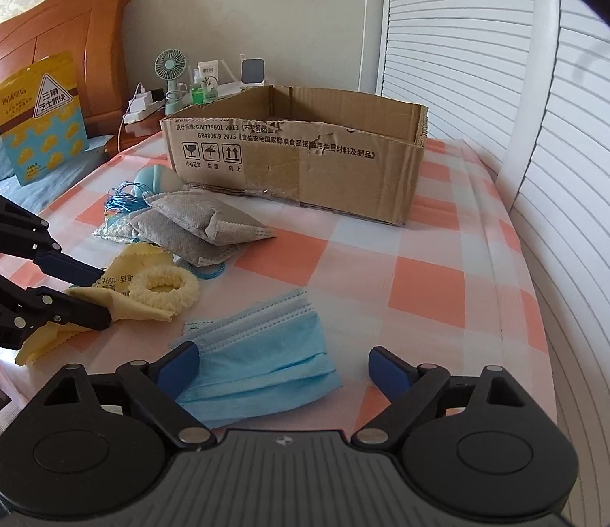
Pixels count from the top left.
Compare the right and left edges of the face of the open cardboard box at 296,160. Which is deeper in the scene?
left
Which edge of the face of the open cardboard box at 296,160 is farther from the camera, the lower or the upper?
lower
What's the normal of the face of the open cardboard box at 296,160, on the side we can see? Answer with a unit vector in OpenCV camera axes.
[-0.35, 0.62, -0.70]
